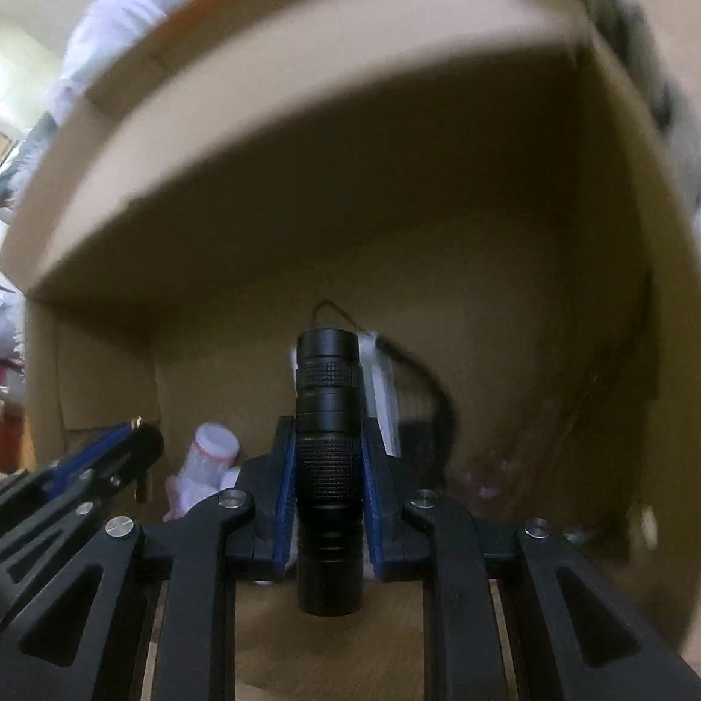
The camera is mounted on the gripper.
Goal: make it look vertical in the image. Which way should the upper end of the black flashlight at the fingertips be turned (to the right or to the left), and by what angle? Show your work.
Ends: upper (325, 321); lower (333, 617)
Result: Turn it 1 degree right.

